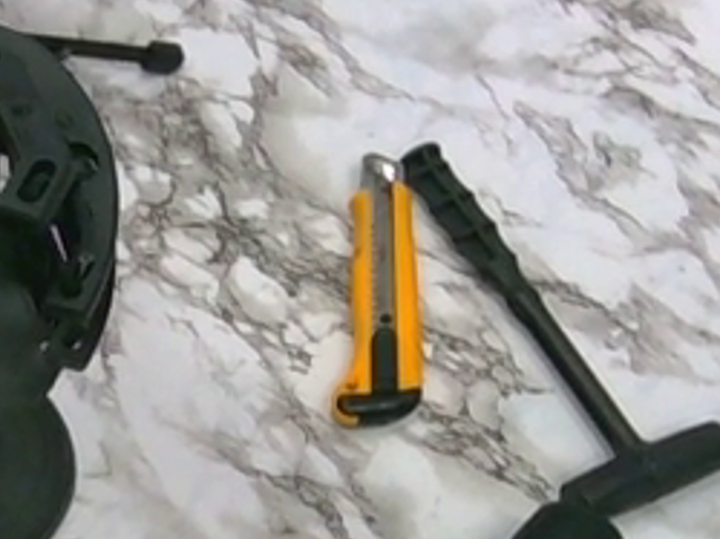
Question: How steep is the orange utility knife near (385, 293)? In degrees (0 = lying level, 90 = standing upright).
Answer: 2 deg

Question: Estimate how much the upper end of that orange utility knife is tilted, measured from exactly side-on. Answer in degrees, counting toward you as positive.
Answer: -36

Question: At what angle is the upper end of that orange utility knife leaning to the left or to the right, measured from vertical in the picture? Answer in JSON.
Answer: {"direction": "left", "degrees": 1}

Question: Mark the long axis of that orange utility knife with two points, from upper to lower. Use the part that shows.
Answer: (383, 156) and (386, 425)

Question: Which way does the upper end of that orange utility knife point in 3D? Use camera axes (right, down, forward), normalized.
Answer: [-0.02, -0.80, 0.59]

